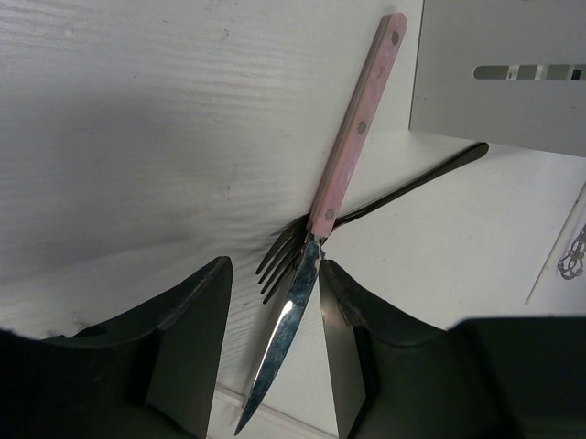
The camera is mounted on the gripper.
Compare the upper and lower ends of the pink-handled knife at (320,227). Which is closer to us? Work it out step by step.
Ends: upper (396,12); lower (244,438)
Axis, lower to upper (right, down, forward): x=0.32, y=-0.94, z=-0.13
Result: upper
